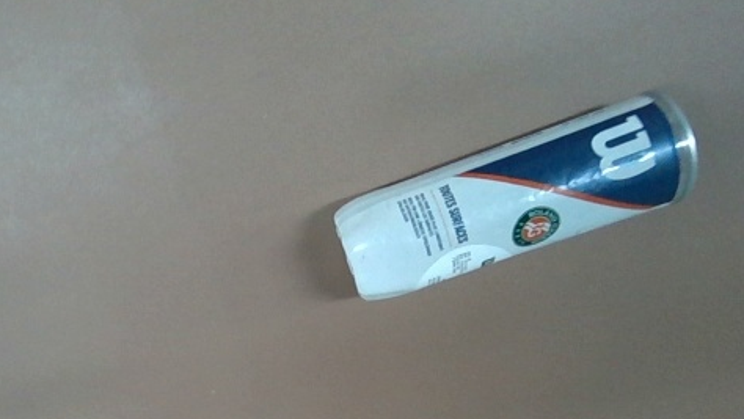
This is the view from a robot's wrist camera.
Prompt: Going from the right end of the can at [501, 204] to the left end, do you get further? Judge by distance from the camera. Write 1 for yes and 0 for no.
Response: 0

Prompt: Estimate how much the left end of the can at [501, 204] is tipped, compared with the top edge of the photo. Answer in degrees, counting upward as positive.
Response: -20

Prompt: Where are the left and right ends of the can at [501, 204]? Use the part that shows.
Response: [347, 260] and [693, 134]

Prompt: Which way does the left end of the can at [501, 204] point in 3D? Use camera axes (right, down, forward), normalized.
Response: (-0.94, 0.34, -0.07)

